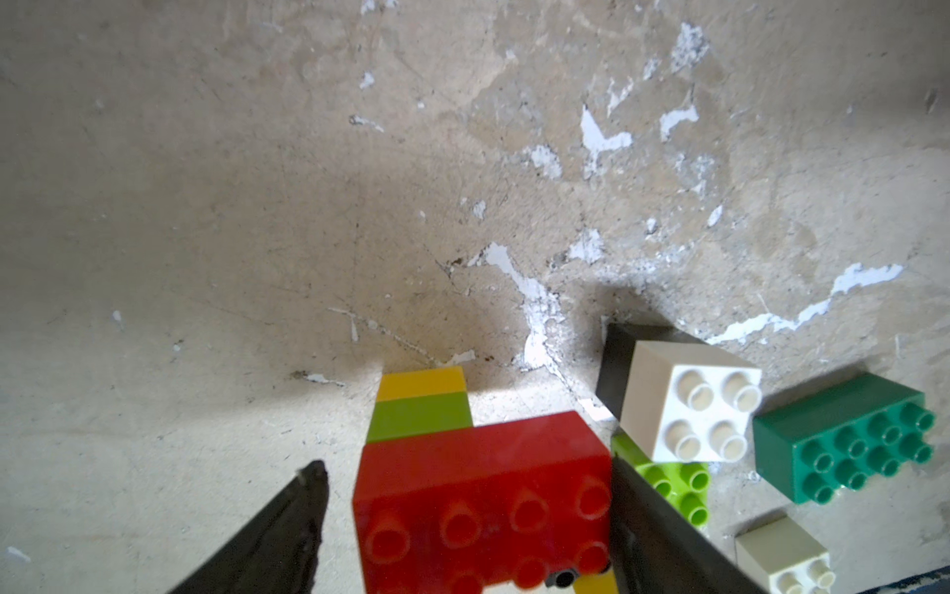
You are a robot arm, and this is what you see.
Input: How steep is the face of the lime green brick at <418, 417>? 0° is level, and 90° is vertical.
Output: 90 degrees
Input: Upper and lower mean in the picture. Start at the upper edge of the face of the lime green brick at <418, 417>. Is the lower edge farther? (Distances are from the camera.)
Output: No
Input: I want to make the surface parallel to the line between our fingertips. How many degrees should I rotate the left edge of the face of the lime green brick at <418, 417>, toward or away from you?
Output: Turn it 2 degrees toward me
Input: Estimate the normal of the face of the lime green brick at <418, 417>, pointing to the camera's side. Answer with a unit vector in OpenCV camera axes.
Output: [-0.04, -0.97, -0.24]
